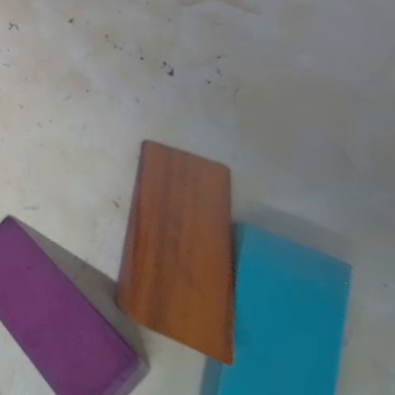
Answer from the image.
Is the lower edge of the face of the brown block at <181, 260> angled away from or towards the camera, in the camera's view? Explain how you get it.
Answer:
Normal (right, down, forward): [0.29, -0.22, -0.93]
Result: Towards
